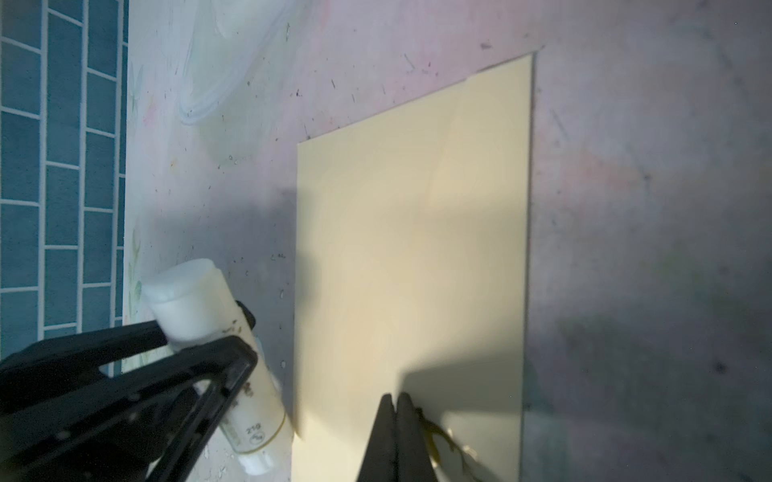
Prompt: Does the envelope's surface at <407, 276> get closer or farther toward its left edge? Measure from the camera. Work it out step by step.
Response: Normal (right, down, forward): x=-0.63, y=-0.04, z=-0.77
Result: Farther

